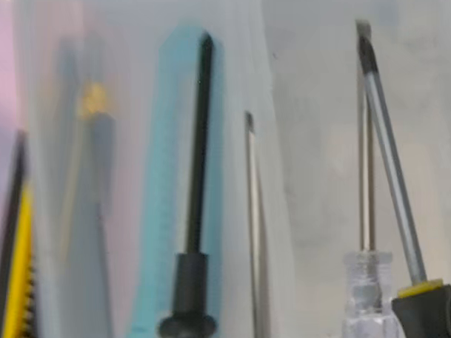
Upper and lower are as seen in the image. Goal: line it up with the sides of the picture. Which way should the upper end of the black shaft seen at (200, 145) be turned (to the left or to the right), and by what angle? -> turn it to the left by 4 deg
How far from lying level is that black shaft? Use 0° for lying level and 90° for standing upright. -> 4 deg
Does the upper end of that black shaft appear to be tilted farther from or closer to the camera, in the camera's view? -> farther from the camera
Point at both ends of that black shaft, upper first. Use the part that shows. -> (208, 35) and (192, 252)
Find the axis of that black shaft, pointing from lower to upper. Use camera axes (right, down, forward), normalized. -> x=0.07, y=-0.98, z=0.20
